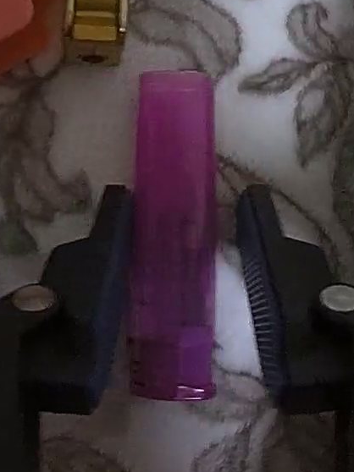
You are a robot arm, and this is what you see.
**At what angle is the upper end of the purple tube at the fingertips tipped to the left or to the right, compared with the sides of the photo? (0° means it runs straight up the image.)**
0 degrees

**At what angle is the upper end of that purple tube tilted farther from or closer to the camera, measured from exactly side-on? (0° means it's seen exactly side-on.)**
Farther from the camera by 4 degrees

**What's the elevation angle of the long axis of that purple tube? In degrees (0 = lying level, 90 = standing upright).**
2 degrees

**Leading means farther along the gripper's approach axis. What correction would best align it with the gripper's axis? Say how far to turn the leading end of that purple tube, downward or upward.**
Turn it downward by 53 degrees

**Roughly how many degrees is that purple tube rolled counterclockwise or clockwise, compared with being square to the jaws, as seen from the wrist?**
Counterclockwise by 1 degree

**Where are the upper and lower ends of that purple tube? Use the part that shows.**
(172, 71) and (174, 401)

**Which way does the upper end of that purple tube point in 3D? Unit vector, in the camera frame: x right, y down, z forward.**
x=-0.01, y=-1.00, z=0.06

